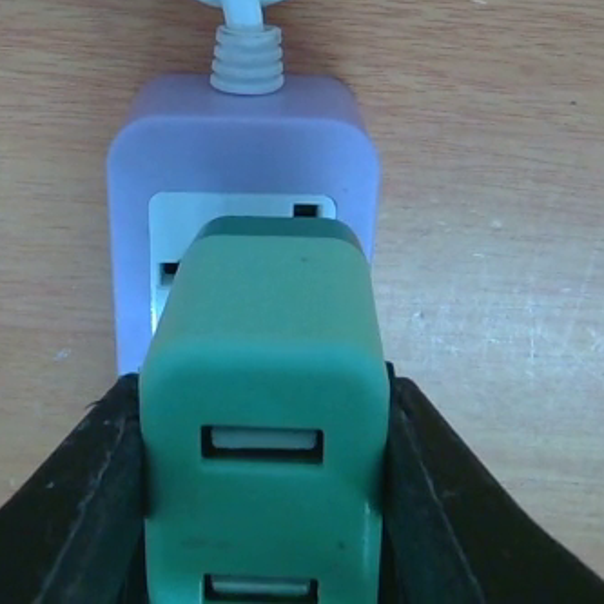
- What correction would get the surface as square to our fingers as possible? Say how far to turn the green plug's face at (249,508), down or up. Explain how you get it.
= Normal (right, down, forward): x=-0.01, y=0.28, z=-0.96
Fingers: x=-0.03, y=-0.60, z=0.80
Result: Turn it 20 degrees down
